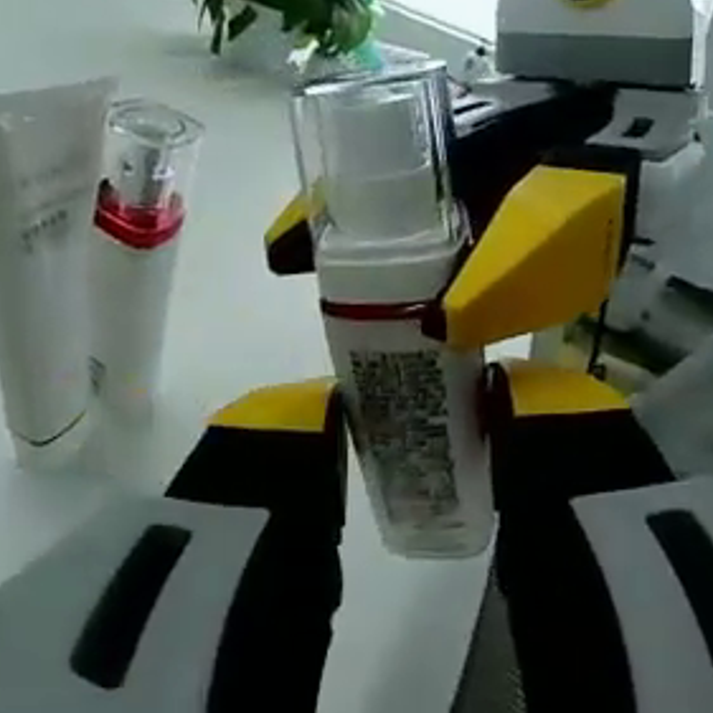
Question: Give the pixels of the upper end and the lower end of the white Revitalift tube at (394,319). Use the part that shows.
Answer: (356,73) and (441,559)

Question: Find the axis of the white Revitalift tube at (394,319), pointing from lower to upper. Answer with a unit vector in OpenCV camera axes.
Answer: (-0.17, -0.87, -0.45)

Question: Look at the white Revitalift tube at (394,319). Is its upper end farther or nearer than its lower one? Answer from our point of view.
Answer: nearer

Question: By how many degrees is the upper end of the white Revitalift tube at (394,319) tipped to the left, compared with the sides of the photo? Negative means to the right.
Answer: 10

